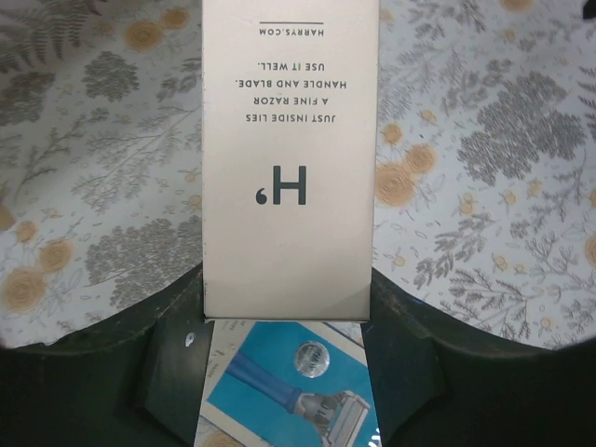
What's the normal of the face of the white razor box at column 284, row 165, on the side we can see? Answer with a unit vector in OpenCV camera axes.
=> [0.03, 0.03, -1.00]
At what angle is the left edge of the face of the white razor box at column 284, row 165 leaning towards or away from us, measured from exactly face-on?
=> 0°.
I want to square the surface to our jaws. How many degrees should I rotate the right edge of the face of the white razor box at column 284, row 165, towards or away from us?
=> Turn it towards us by 1°.
